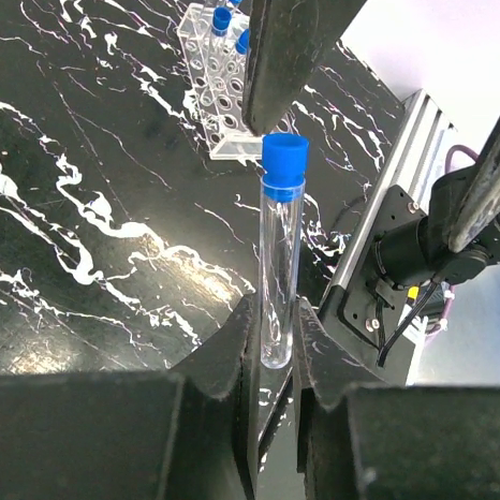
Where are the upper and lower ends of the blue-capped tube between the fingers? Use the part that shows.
(283, 133) and (276, 368)

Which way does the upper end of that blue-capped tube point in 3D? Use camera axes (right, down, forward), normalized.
(-0.03, -0.74, -0.67)

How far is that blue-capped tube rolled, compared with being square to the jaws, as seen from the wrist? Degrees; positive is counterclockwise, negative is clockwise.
-1

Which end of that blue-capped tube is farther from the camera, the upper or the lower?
the lower end

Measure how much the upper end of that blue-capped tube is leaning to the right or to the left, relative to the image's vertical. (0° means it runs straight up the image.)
2° to the right

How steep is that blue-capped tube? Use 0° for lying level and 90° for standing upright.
49°

